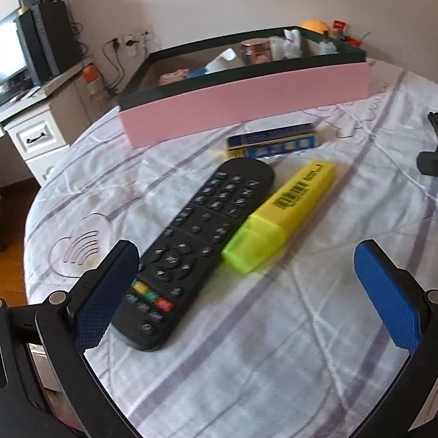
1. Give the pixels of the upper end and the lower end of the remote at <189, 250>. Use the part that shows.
<252, 154> and <128, 344>
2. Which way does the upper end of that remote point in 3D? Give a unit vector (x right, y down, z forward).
(0.46, -0.74, 0.49)
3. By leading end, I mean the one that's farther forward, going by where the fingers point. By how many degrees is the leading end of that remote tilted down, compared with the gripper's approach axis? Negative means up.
-28
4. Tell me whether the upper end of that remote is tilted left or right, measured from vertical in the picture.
Right.
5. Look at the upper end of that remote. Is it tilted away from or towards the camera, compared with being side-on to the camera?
Away from the camera.
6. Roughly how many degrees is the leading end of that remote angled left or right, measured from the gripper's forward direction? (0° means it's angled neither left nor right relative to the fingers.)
27 degrees right.
